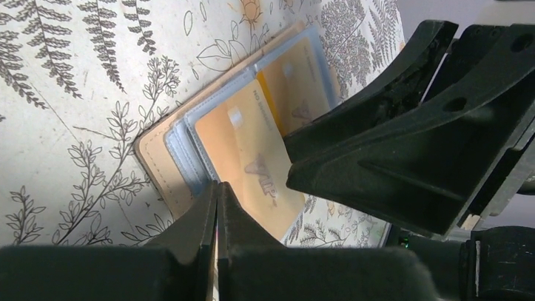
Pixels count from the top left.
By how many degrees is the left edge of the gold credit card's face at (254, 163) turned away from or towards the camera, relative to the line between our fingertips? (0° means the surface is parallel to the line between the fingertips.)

Towards the camera by 44°

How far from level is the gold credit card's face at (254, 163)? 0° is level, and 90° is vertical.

3°

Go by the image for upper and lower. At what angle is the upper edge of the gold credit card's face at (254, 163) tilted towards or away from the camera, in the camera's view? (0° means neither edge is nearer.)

Away from the camera by 2°

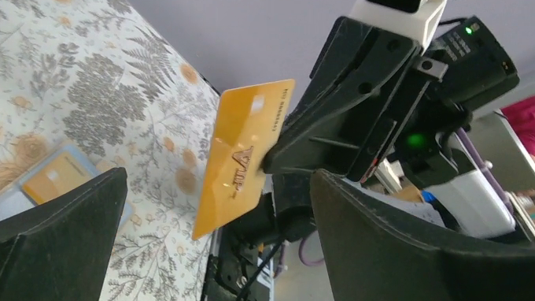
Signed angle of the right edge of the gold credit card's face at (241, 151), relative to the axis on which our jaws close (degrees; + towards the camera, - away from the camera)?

-43

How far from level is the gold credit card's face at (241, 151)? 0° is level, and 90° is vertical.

52°

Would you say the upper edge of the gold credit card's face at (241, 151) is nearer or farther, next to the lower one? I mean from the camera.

Nearer

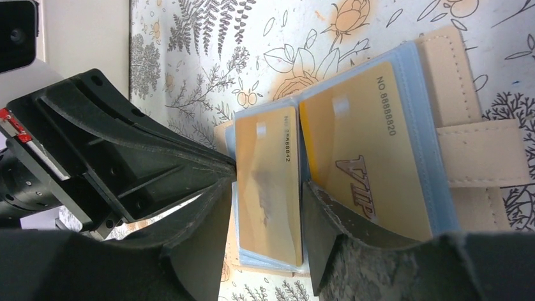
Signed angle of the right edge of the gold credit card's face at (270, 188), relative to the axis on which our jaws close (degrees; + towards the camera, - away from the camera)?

44

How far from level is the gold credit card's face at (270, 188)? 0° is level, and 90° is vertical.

2°

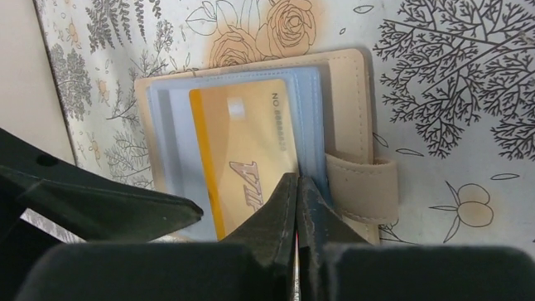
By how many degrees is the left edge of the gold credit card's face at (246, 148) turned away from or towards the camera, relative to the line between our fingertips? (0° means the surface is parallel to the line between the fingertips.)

Away from the camera by 36°

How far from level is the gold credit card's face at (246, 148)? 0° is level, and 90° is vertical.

3°

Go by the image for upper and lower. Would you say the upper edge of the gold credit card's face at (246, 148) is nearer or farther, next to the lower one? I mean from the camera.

Nearer

